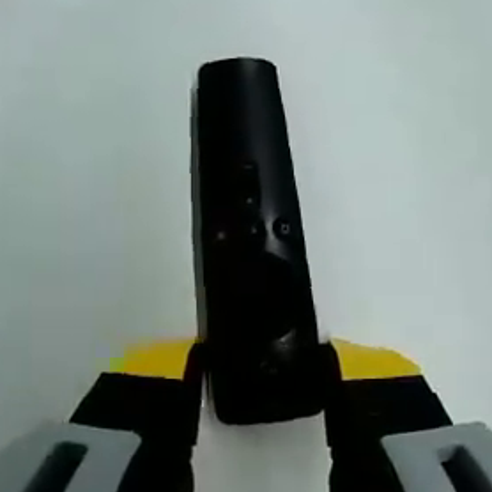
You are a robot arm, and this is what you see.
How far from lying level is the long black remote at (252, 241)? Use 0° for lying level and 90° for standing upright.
2 deg
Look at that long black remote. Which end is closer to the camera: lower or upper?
the lower end
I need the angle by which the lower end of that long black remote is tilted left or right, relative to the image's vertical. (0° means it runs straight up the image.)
7 deg right
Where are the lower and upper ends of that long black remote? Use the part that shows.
(275, 421) and (232, 59)
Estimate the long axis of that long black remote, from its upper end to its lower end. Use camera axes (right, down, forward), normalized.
[0.11, 0.97, -0.23]
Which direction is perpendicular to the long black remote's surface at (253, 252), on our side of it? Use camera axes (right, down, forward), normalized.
[-0.05, -0.22, -0.97]
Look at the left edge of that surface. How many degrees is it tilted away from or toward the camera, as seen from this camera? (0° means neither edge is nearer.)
2 deg away from the camera
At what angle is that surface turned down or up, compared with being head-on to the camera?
12 deg up
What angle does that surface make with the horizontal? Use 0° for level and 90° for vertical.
3 deg
